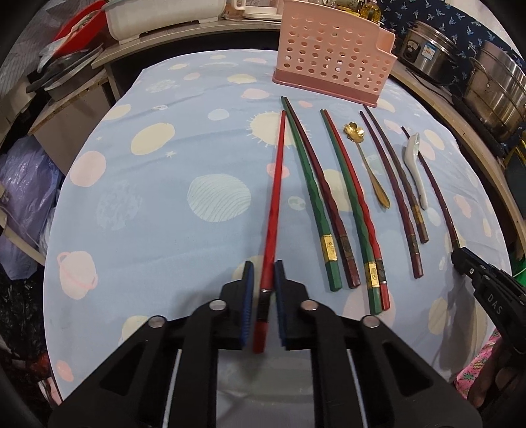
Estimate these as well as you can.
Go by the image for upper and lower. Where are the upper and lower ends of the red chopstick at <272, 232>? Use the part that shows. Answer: <283, 110> and <257, 353>
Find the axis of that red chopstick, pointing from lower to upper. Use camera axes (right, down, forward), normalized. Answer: (0.12, -0.85, 0.52)
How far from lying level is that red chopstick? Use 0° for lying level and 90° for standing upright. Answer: 1 deg
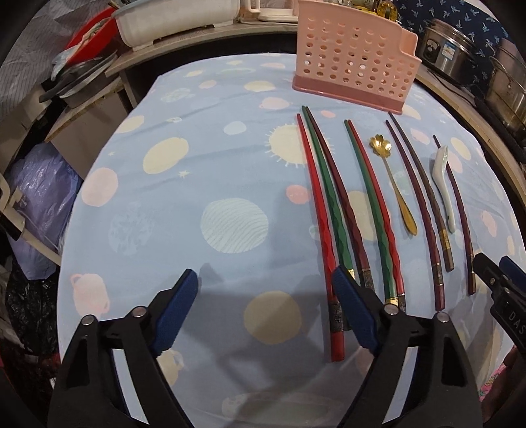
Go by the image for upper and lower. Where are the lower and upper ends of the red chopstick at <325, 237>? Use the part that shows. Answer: <337, 361> and <297, 114>
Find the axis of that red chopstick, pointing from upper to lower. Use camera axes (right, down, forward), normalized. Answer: (0.02, 0.86, -0.50)
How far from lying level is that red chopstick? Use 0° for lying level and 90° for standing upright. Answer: 0 deg
